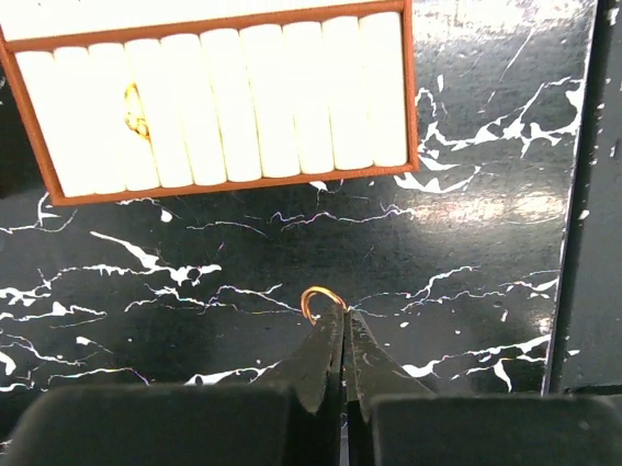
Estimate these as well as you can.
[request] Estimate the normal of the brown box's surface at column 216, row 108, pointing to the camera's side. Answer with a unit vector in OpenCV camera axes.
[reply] x=-0.08, y=0.31, z=-0.95
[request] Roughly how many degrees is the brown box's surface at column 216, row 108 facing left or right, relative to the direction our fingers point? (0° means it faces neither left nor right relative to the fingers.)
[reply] 1 degree right
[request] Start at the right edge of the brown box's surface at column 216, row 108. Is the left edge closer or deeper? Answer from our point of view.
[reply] deeper
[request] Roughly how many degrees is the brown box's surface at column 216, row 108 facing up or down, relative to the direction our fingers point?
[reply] 27 degrees up
